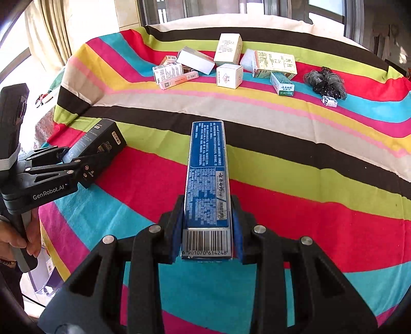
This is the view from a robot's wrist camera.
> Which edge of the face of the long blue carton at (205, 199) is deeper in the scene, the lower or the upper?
Upper.
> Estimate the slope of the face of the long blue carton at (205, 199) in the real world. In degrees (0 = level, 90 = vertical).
2 degrees.
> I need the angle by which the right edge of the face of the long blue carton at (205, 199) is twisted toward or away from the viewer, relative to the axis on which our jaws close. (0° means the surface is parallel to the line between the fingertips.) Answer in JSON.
{"direction": "toward", "degrees": 4}
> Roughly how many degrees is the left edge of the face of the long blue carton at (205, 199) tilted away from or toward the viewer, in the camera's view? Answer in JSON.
{"direction": "away", "degrees": 5}
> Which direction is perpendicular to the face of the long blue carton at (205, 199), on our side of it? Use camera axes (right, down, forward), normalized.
[-0.08, -0.59, -0.81]
